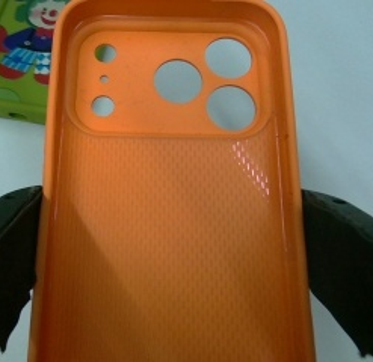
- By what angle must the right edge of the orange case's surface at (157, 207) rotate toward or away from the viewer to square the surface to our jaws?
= turn it 1 degree away from the viewer
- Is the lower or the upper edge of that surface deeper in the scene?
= upper
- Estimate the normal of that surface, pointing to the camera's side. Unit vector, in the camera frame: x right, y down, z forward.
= [0.14, -0.24, -0.96]
